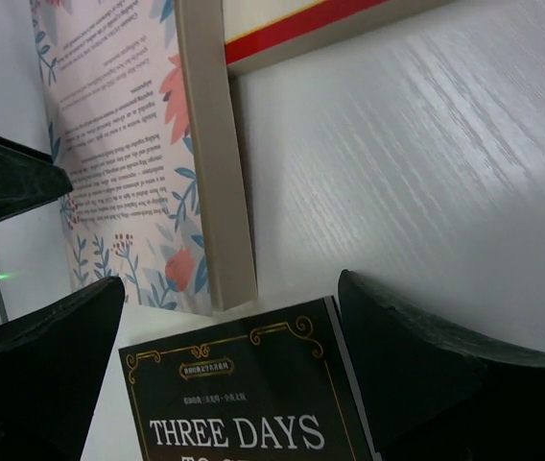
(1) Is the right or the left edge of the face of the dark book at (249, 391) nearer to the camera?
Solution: the right edge
